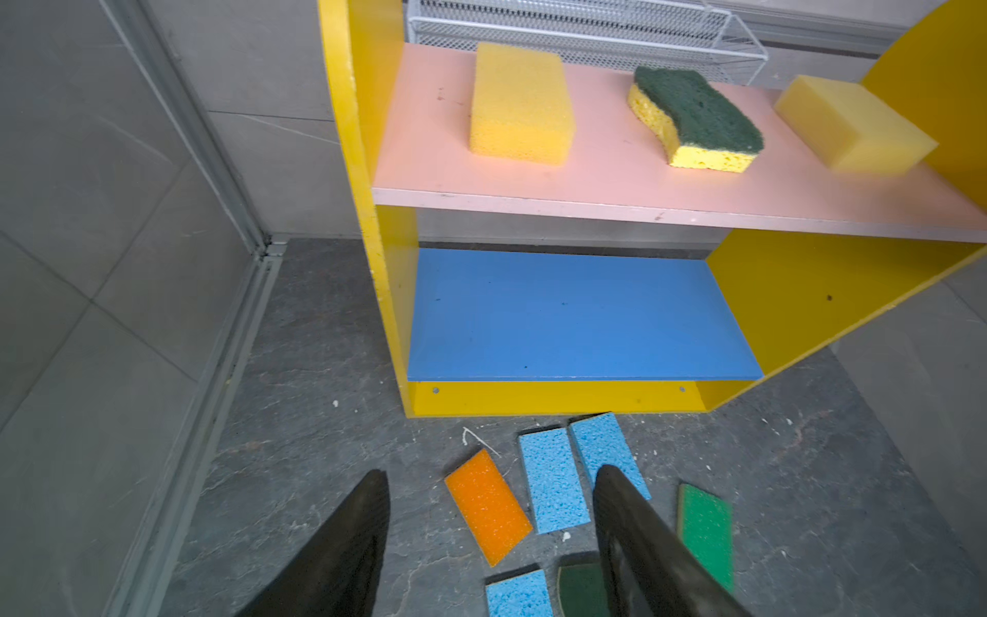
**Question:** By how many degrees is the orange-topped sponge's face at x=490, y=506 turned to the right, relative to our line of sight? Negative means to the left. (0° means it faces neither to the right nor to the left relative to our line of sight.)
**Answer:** 6

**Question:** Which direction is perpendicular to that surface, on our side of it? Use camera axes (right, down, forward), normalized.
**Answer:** [0.10, -0.56, -0.83]

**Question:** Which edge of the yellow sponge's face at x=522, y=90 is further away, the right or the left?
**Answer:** right

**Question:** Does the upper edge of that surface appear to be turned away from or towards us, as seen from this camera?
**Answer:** away

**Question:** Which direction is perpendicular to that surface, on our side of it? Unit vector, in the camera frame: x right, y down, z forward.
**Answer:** [0.13, -0.55, -0.82]

